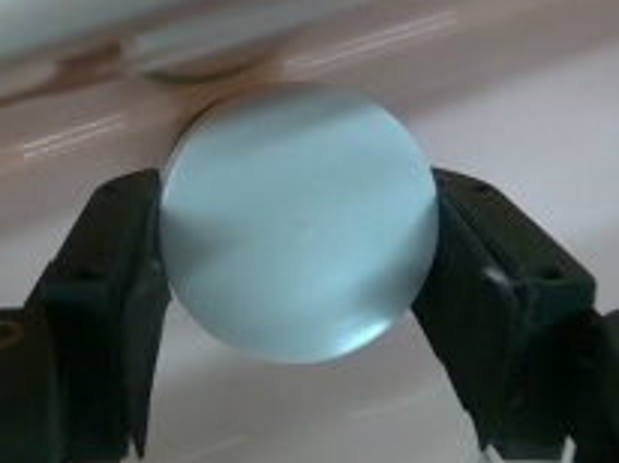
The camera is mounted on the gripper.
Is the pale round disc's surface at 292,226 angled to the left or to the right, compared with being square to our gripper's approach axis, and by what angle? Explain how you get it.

Normal (right, down, forward): [0.14, 0.16, -0.98]
Fingers: [-0.12, -0.37, 0.92]
Result: To the right by 1°.

